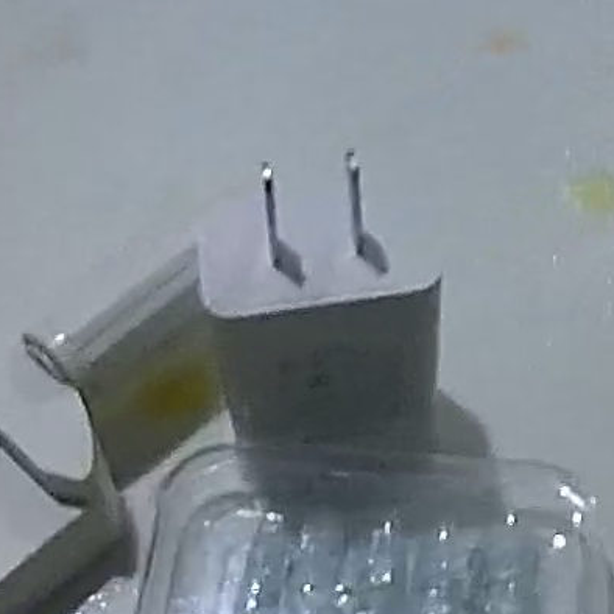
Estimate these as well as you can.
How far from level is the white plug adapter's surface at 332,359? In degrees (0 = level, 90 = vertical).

88°

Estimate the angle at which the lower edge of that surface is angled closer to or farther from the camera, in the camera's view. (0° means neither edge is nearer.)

Farther by 49°

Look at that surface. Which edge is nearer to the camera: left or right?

Left

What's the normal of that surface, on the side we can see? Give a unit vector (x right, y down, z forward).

(0.09, 0.73, -0.68)

